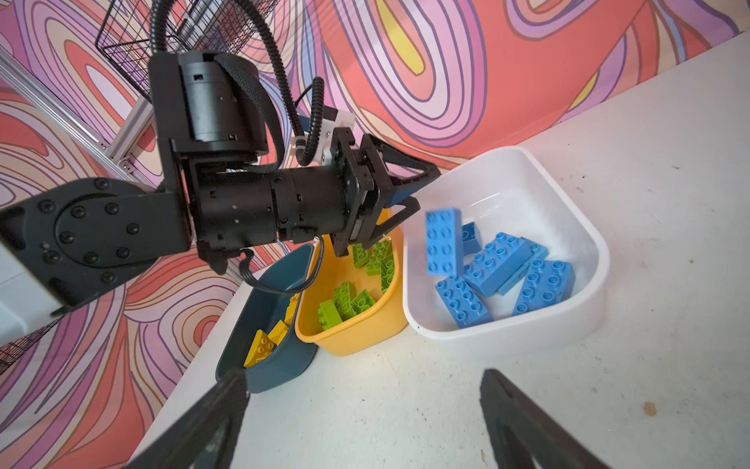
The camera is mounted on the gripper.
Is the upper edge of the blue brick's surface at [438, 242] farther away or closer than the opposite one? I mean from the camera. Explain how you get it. Normal (right, down, forward): (-0.71, 0.13, -0.69)
Result: Closer
